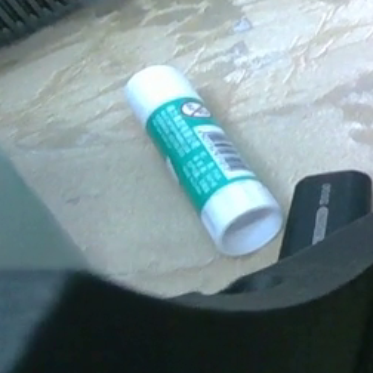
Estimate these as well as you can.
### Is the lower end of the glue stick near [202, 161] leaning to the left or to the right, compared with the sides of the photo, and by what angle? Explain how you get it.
Ends: lower [259, 248]; upper [142, 70]
Result: Right by 33°

